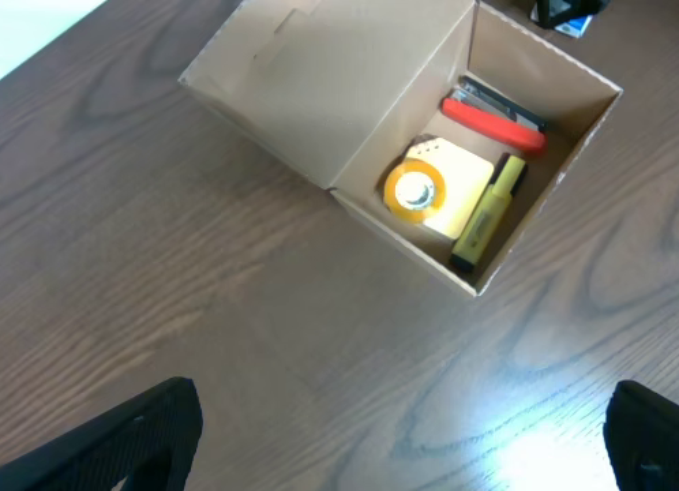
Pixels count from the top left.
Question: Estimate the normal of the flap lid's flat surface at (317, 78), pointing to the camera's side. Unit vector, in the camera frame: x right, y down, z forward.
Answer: (-0.26, -0.20, -0.94)

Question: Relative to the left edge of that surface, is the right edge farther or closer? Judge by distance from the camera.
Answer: closer

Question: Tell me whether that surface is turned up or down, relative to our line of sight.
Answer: up

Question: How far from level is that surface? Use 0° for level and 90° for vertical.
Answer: 5 deg

